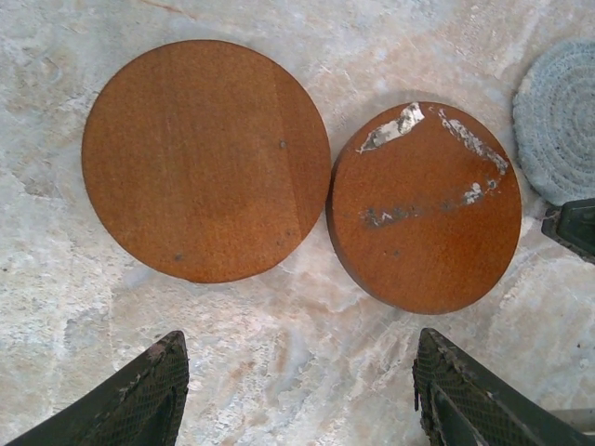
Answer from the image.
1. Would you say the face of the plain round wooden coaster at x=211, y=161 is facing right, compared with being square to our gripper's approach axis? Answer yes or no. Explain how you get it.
Normal (right, down, forward): [0.23, -0.05, -0.97]
Fingers: [0.00, -0.46, 0.89]
Result: yes
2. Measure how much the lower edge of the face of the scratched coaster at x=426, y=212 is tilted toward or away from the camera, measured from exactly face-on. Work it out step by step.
Normal (right, down, forward): [0.23, -0.05, -0.97]
Result: 5 degrees toward the camera
